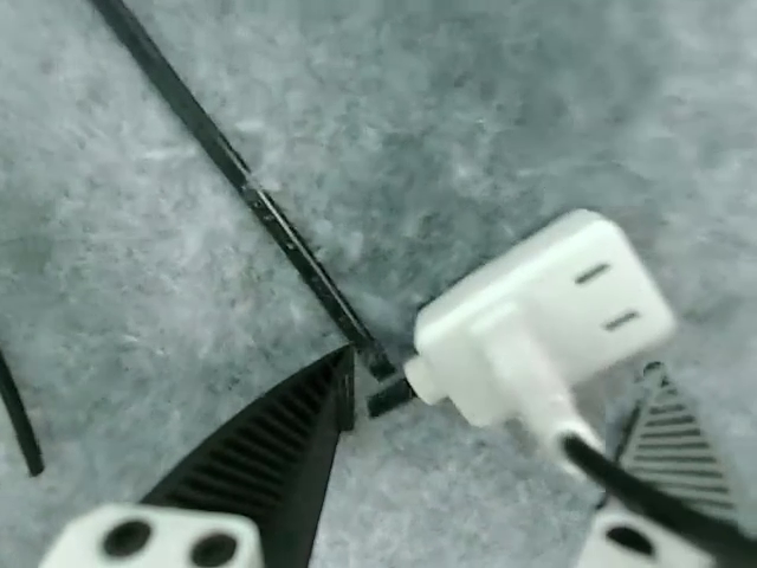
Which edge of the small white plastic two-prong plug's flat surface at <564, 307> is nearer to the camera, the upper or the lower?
Upper

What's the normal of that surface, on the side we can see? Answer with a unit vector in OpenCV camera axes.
x=-0.15, y=0.17, z=-0.97

